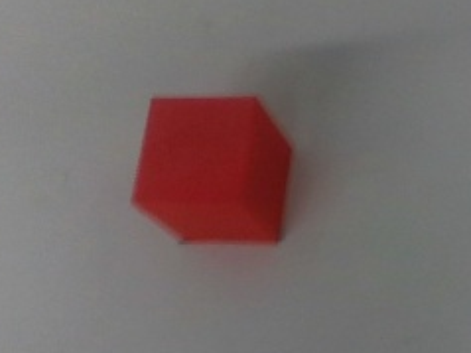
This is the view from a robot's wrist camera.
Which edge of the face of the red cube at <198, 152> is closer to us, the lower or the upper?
The lower edge
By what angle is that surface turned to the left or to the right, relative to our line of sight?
To the left by 21°
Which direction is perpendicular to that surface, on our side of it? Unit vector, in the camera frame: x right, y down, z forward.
(-0.30, -0.28, -0.91)
